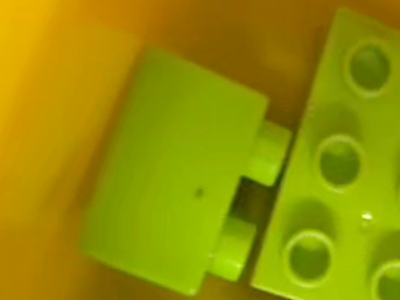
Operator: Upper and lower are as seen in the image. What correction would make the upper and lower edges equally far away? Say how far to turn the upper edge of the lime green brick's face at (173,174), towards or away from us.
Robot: Turn it away from us by 2 degrees
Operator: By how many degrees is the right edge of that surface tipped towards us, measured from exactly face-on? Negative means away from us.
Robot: 4
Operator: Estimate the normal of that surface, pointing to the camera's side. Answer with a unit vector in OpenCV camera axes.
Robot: [-0.04, 0.00, -1.00]
